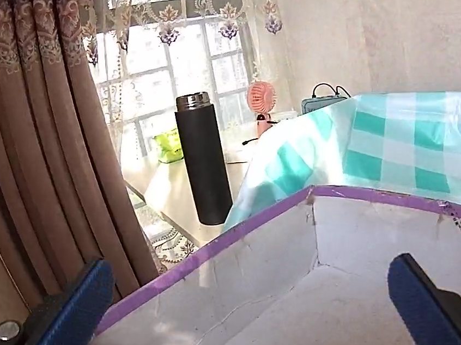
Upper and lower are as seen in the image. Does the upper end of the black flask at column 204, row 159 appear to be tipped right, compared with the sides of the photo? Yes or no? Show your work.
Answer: Ends: upper column 192, row 93; lower column 218, row 224
Result: No
